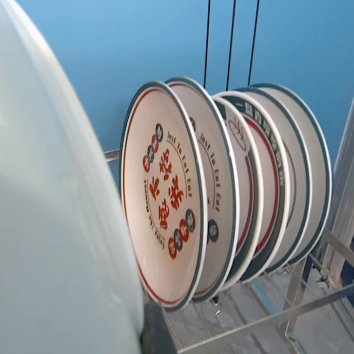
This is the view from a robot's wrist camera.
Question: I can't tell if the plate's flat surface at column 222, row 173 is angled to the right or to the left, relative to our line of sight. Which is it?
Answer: To the left.

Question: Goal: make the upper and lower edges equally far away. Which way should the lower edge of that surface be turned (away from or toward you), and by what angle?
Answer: Turn it 7 degrees toward me.

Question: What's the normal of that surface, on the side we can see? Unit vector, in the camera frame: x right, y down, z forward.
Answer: [-0.87, 0.07, -0.49]

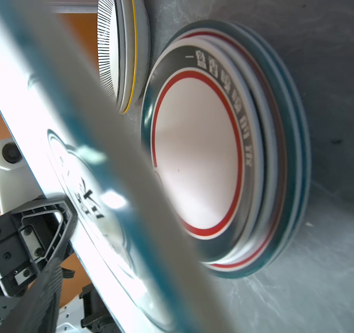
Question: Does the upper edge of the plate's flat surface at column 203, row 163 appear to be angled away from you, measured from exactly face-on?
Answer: No.

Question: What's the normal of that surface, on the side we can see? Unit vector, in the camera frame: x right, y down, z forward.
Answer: [-0.88, 0.10, -0.46]

